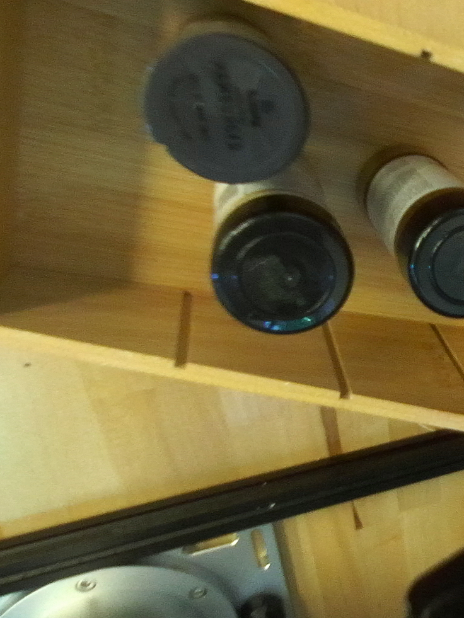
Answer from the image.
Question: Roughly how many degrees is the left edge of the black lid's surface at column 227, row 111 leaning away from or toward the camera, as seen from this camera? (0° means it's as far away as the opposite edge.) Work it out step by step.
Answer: Normal (right, down, forward): (-0.05, 0.37, -0.93)
Result: away from the camera by 3 degrees

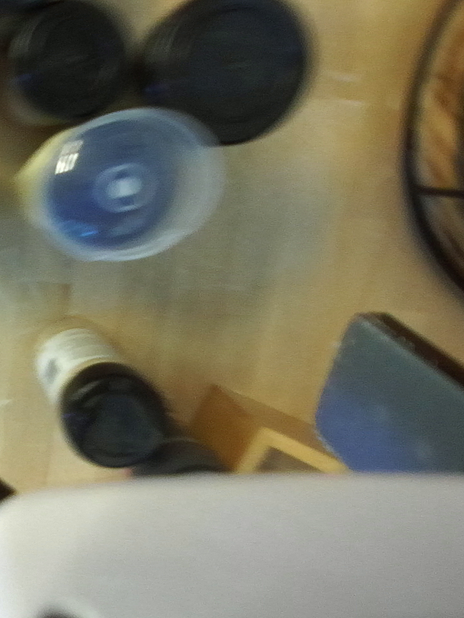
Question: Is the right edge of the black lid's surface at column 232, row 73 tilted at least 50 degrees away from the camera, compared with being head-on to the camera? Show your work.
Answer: Normal (right, down, forward): (0.43, 0.20, -0.88)
Result: no

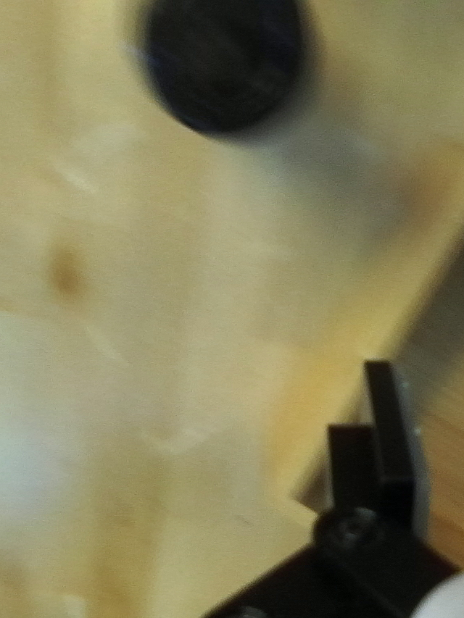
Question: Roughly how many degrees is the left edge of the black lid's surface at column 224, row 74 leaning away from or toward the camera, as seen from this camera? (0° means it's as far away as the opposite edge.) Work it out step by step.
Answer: Normal (right, down, forward): (-0.01, 0.29, -0.96)
Result: away from the camera by 1 degree

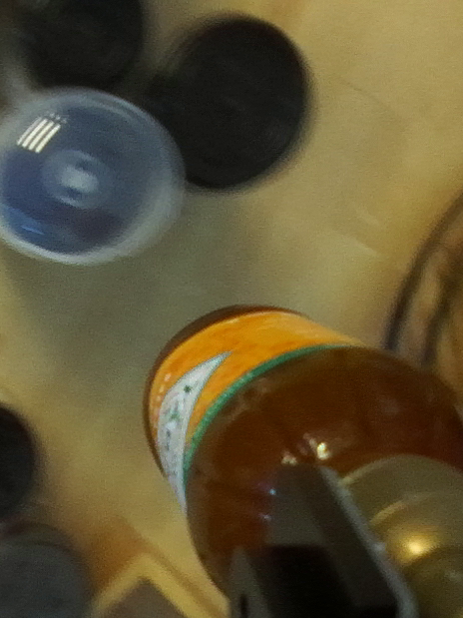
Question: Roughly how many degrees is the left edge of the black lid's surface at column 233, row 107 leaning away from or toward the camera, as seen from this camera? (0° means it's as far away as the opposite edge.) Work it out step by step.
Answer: Normal (right, down, forward): (0.32, 0.05, -0.95)
Result: toward the camera by 19 degrees

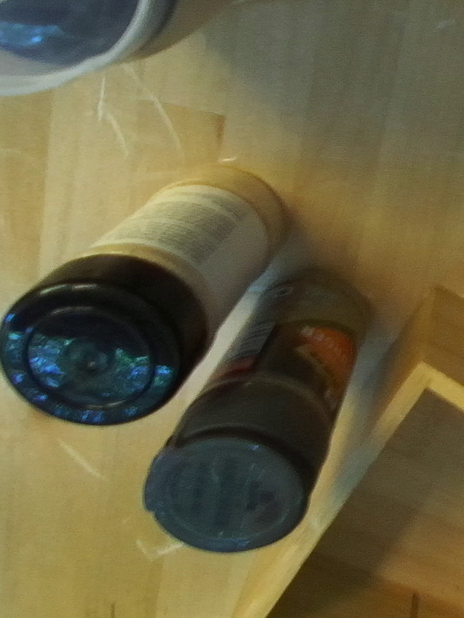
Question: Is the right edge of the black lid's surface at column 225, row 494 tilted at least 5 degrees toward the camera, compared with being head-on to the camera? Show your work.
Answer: Normal (right, down, forward): (-0.27, 0.43, -0.86)
Result: yes

